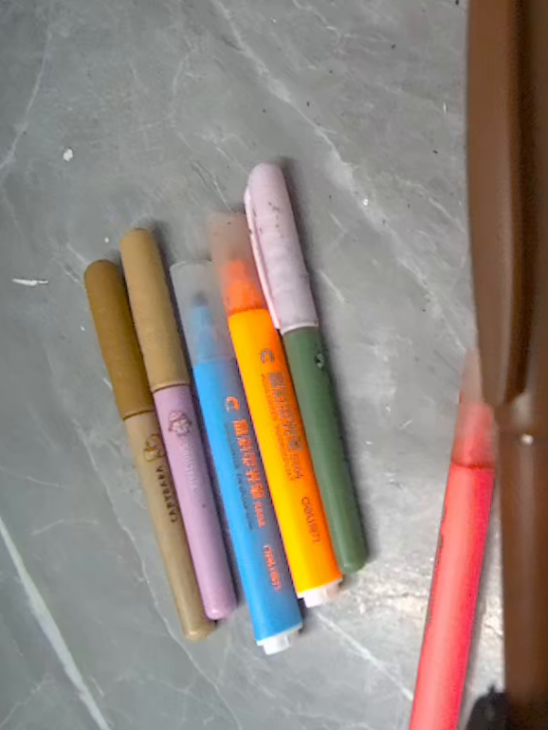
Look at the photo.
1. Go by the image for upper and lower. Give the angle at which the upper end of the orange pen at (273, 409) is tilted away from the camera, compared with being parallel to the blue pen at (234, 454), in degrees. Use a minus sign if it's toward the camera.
1
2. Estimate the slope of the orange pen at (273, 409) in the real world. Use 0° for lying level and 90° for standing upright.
0 deg
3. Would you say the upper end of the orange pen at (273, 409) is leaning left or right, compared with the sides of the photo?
Left
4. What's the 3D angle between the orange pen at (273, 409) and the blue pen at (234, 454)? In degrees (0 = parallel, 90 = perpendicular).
2 deg
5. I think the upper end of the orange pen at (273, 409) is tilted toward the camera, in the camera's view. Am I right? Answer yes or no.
No
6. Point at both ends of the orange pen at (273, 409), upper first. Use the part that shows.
(220, 213) and (326, 601)
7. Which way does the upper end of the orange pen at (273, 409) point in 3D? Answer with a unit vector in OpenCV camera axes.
x=-0.26, y=-0.93, z=0.24
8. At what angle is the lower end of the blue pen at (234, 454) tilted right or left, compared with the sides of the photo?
14 deg right
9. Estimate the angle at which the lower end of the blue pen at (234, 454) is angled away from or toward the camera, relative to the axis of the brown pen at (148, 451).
1 deg away from the camera
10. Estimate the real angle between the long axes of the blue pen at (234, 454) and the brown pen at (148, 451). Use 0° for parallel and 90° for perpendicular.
2 deg
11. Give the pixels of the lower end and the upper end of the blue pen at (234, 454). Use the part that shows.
(282, 649) and (188, 261)
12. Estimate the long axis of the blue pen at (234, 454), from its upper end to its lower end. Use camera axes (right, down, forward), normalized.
x=0.24, y=0.95, z=-0.22
